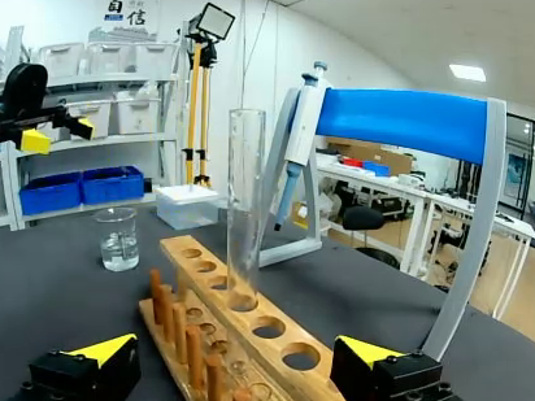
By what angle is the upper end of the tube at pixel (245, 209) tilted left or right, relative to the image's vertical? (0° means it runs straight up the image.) 2 deg right
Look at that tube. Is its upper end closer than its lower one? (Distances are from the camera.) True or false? true
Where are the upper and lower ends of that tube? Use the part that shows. (248, 109) and (241, 310)
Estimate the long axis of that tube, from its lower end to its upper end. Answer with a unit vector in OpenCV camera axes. [0.06, -0.96, -0.28]
